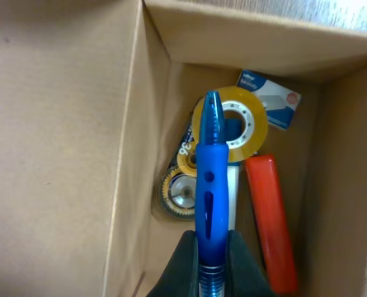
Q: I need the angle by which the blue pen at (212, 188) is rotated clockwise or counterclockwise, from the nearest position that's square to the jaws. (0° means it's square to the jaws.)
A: 0 deg
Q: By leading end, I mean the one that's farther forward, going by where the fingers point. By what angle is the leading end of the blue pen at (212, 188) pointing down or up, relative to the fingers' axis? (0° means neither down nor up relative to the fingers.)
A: Up by 60 deg
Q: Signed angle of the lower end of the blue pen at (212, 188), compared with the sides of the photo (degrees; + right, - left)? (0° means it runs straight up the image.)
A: 0
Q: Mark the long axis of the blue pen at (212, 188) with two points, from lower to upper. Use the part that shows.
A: (211, 296) and (212, 91)
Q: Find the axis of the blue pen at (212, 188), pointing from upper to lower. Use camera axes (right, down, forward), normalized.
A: x=-0.01, y=1.00, z=-0.08
